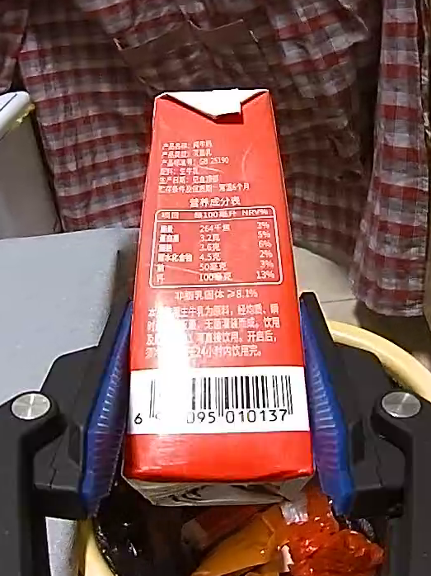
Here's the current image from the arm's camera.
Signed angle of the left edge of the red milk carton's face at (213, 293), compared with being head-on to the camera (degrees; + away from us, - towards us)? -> 2
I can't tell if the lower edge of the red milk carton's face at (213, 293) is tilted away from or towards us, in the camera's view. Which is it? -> Towards
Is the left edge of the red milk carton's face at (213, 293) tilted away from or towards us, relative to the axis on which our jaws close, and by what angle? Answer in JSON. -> {"direction": "away", "degrees": 2}
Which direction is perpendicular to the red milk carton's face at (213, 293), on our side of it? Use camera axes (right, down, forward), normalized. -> [-0.03, -0.50, -0.87]
